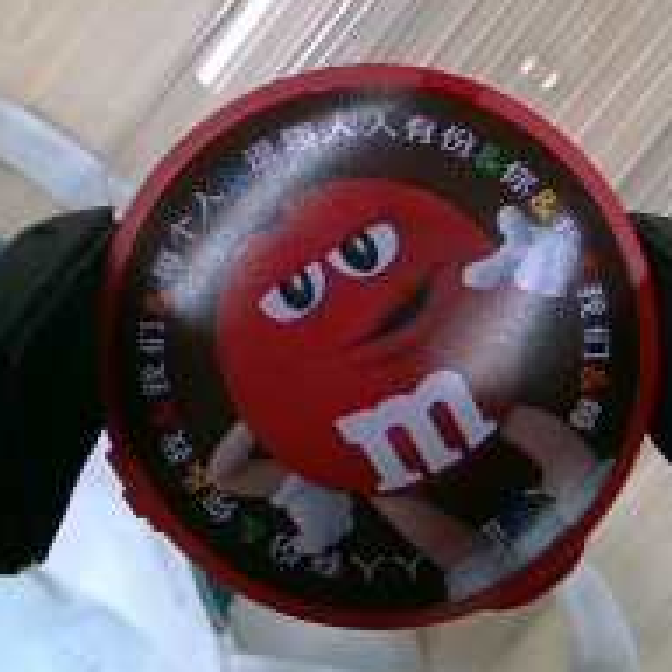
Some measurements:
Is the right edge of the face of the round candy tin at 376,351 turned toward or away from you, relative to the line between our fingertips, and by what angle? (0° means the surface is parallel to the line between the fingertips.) toward by 2 degrees
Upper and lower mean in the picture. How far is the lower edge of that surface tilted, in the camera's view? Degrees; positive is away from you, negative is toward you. 6
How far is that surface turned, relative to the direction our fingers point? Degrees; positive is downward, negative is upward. -18
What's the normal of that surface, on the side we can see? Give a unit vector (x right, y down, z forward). x=-0.01, y=0.09, z=-1.00
